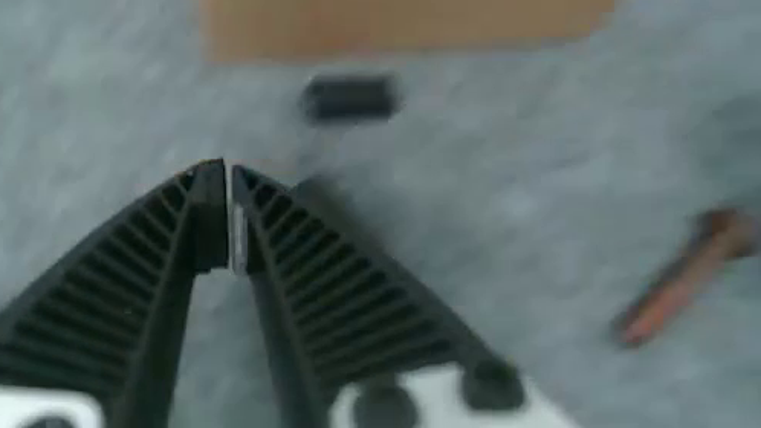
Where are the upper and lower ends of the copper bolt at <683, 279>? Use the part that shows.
<743, 213> and <624, 342>

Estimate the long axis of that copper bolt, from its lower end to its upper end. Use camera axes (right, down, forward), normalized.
x=0.72, y=-0.54, z=0.43

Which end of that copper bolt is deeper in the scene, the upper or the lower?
the upper end

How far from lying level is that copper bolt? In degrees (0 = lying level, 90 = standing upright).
3°

